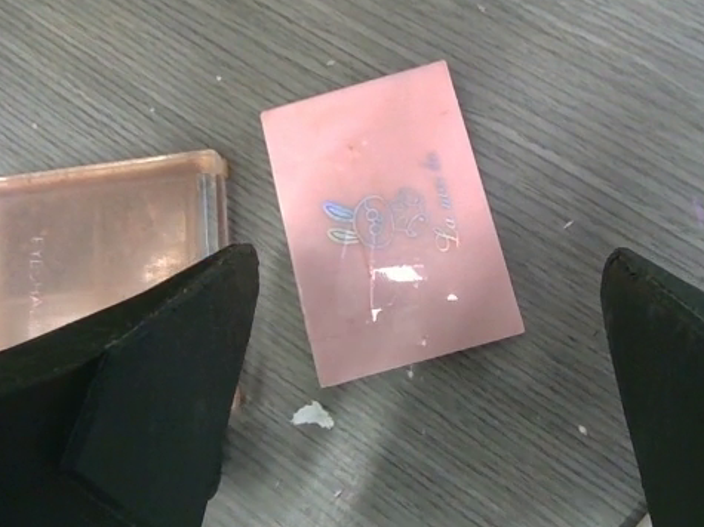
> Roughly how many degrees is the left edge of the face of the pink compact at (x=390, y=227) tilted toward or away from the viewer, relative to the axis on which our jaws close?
away by 4 degrees
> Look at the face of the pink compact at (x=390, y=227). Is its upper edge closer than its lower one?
no
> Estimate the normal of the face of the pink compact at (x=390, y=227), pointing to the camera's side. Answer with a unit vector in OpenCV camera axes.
(-0.19, -0.13, -0.97)
